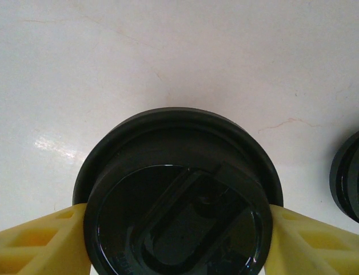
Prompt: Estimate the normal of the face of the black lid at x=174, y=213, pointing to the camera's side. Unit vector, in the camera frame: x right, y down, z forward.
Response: [-0.01, 0.18, -0.98]

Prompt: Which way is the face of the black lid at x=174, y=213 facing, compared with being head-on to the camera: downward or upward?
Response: Down.

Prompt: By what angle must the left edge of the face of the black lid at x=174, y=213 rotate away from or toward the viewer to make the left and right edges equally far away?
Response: Turn it toward the viewer by 2°.

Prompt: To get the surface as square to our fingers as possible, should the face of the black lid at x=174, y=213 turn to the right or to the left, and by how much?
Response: Turn it right by 1°.

